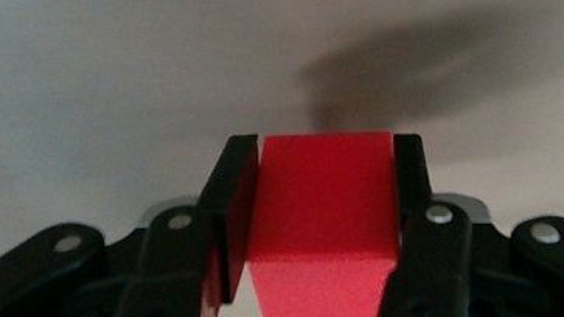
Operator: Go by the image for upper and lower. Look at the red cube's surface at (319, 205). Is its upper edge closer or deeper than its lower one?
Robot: Deeper.
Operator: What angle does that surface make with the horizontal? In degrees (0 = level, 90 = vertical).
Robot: 89 deg.
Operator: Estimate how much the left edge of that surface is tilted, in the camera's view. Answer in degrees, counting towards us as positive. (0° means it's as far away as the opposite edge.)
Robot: -5
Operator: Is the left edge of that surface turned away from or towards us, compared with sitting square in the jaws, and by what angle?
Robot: 1 deg away.
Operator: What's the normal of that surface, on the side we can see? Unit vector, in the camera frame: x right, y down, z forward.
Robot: x=-0.12, y=-0.62, z=-0.78
